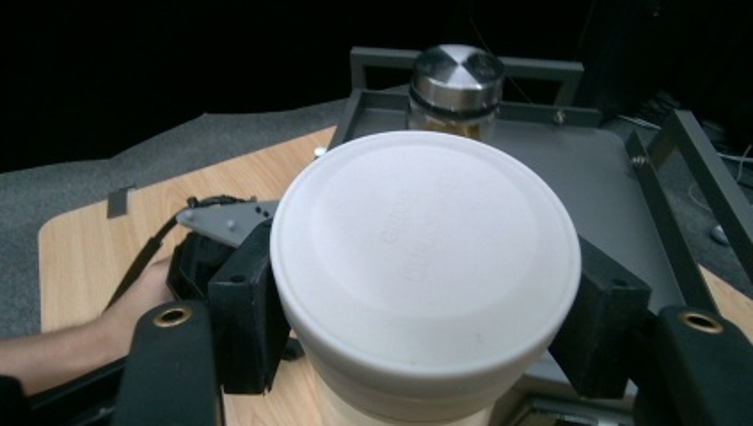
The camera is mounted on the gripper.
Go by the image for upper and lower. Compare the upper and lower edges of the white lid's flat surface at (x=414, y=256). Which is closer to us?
lower

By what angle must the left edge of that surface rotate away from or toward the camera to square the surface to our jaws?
turn it away from the camera by 1 degree

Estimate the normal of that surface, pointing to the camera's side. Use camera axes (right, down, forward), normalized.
x=0.02, y=-0.63, z=-0.77

